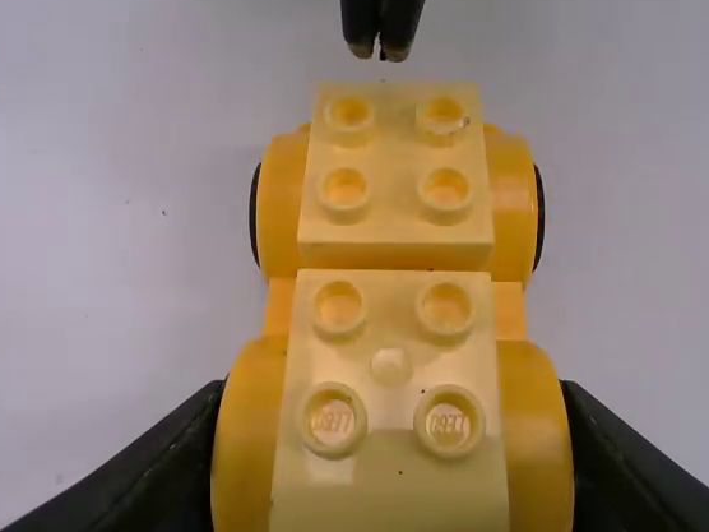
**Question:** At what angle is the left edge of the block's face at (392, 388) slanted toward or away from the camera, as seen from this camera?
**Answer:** 1 degree away from the camera

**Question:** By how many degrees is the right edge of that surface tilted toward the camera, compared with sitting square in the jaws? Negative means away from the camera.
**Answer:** 2

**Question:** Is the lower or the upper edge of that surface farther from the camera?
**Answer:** the upper edge

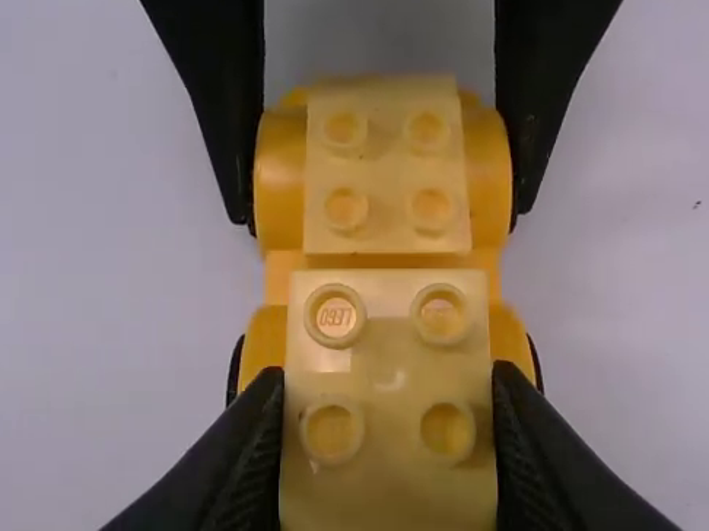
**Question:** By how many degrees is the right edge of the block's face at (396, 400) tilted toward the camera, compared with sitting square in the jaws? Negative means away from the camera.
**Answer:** 0

